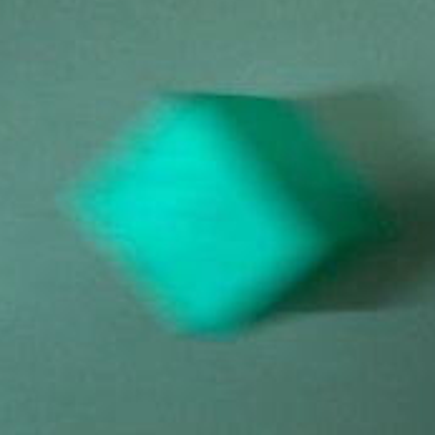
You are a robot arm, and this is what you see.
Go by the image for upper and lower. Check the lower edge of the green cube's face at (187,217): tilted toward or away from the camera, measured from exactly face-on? Away from the camera.
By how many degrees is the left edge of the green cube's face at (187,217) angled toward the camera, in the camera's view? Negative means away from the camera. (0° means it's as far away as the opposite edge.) -34
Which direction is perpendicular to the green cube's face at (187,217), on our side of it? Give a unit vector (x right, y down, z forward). (-0.53, 0.16, -0.83)
